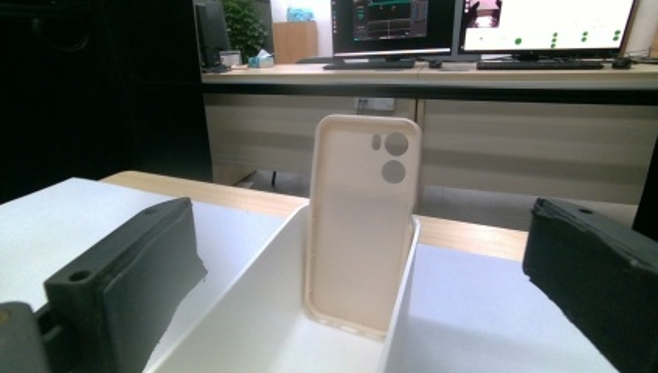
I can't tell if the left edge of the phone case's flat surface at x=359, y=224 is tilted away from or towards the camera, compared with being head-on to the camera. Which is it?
away
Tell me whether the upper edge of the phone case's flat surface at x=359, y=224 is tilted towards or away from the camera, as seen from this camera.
towards
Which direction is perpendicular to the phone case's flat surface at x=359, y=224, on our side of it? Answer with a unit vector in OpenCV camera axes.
(-0.35, 0.10, -0.93)
